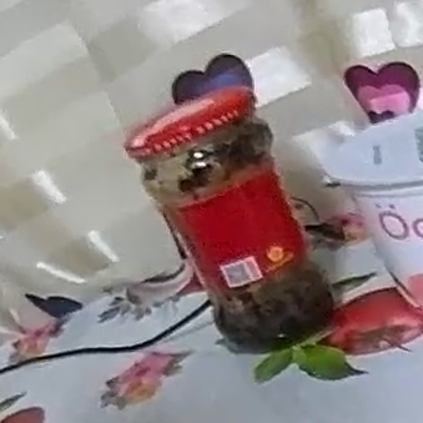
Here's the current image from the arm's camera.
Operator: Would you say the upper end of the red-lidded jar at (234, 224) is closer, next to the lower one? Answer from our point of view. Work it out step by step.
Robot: Ends: upper (178, 104); lower (290, 346)
Axis, lower to upper (right, down, forward): x=-0.41, y=-0.87, z=-0.29
Result: Yes
